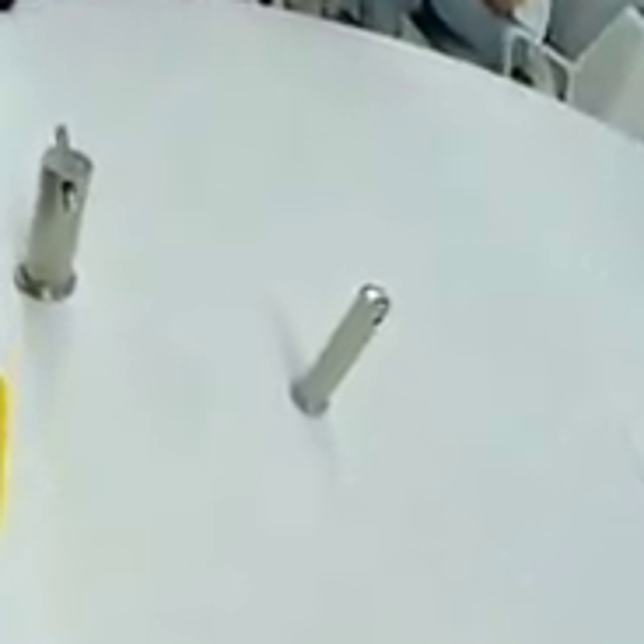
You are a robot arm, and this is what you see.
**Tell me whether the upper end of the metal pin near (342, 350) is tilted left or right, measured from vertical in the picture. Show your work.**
Ends: upper (381, 289); lower (301, 409)
Result: right

